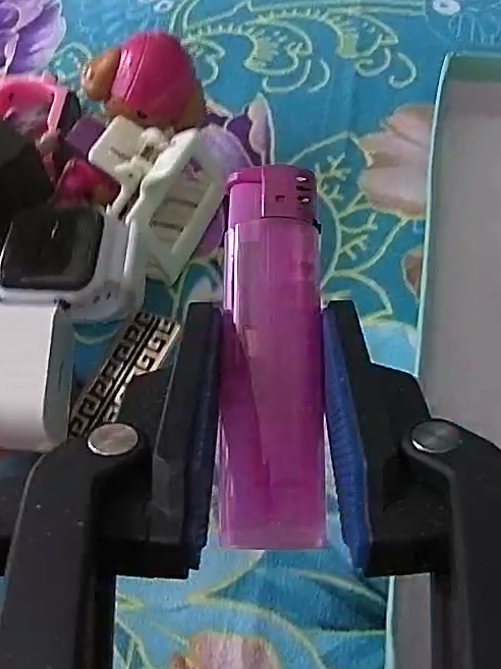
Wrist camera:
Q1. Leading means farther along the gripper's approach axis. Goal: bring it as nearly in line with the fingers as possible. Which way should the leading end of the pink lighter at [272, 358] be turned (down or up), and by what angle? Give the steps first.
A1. Ends: upper [275, 165]; lower [269, 548]
Axis, lower to upper (right, down, forward): [0.03, -0.97, 0.25]
Fingers: [0.02, -0.51, 0.86]
Result: Turn it down by 45°

